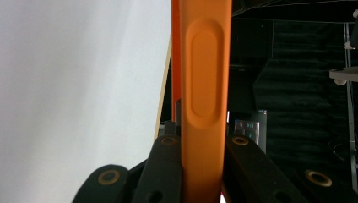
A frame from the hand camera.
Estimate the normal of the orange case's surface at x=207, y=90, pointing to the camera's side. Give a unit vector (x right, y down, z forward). [0.02, 0.27, -0.96]
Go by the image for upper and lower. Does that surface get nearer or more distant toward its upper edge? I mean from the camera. Nearer
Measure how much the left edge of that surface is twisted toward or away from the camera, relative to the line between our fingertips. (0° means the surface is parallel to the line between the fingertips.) Toward by 1°
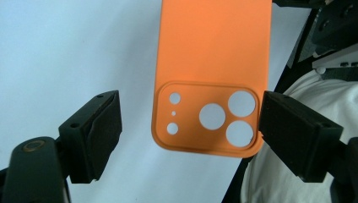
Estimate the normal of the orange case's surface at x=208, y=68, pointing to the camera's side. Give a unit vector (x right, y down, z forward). [-0.09, -0.06, -0.99]
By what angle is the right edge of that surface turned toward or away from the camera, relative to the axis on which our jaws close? Toward by 5°
